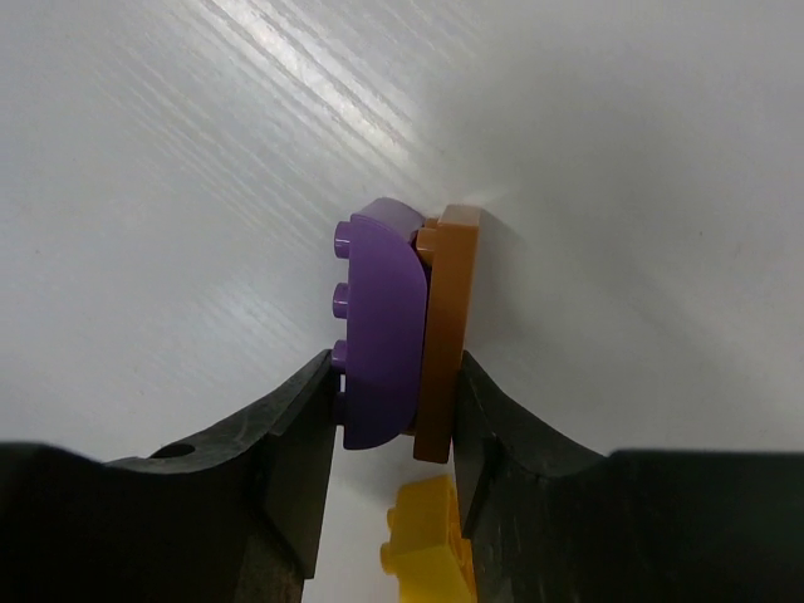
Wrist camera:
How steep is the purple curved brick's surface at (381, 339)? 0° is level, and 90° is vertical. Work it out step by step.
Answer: Normal (right, down, forward): (-0.10, 0.33, -0.94)
Up: (-0.10, 0.32, -0.94)
Result: 1°
